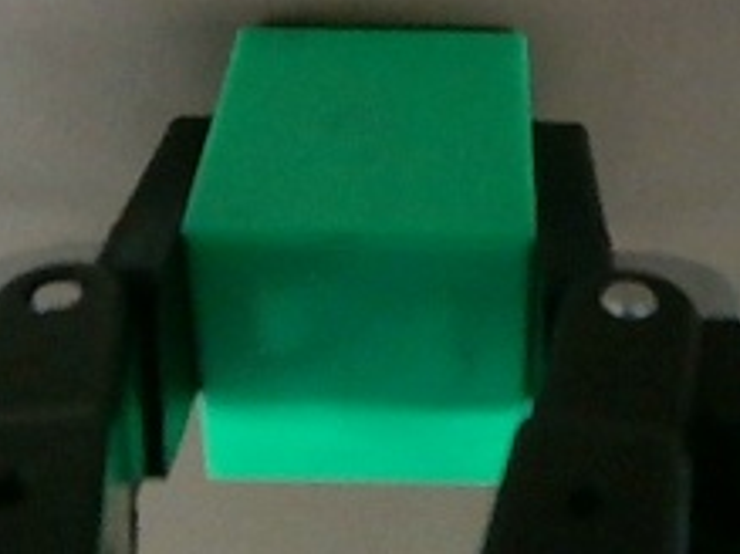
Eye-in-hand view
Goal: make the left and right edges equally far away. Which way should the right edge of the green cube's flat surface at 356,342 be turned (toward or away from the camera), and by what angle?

turn it away from the camera by 6 degrees

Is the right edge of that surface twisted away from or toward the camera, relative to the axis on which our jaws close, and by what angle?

toward the camera by 1 degree

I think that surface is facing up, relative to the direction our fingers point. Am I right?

no

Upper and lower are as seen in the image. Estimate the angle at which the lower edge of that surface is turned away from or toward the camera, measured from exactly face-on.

away from the camera by 38 degrees

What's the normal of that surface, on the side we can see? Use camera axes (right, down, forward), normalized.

[-0.08, 0.58, -0.81]

